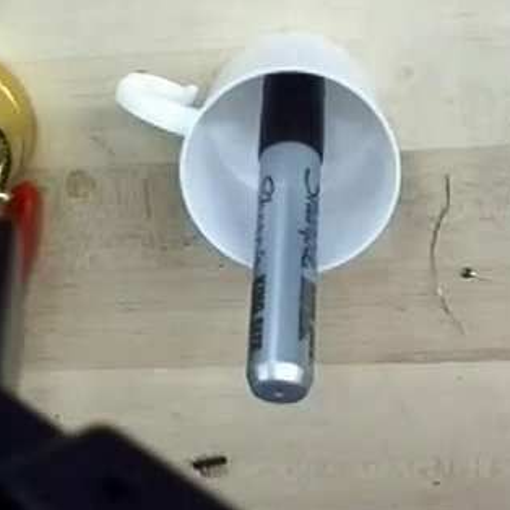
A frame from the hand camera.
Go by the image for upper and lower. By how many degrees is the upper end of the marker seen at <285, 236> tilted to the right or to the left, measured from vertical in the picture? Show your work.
Ends: upper <293, 73>; lower <278, 402>
Result: 3° to the right

